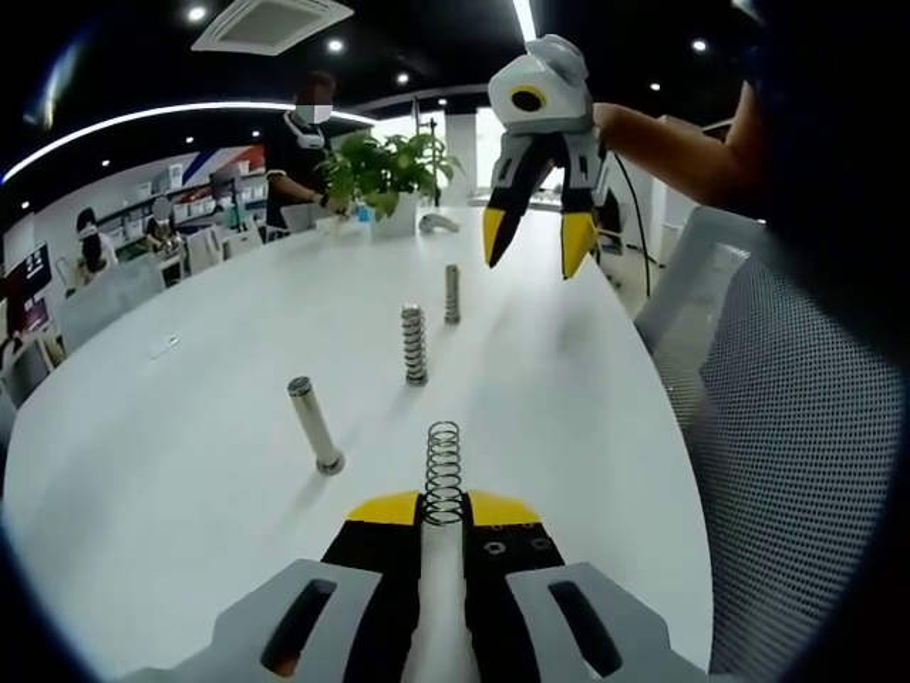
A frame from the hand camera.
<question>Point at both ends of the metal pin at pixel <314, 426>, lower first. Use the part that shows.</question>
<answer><336, 473> and <295, 378></answer>
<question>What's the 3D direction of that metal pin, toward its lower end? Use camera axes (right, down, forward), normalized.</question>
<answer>x=-0.01, y=0.86, z=0.52</answer>
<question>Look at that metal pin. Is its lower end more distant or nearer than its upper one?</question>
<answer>More distant.</answer>
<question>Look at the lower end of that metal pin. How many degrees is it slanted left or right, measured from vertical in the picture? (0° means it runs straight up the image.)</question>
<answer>Right by 23°.</answer>
